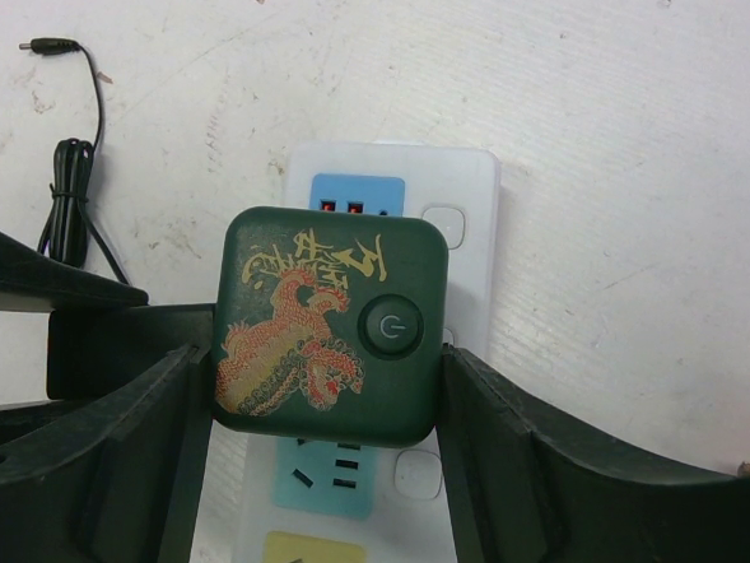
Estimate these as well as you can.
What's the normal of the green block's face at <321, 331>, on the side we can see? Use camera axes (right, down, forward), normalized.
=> (0.00, -0.16, -0.99)
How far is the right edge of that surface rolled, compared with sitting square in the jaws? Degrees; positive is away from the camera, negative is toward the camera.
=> -5
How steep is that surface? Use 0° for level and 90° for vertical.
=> 12°
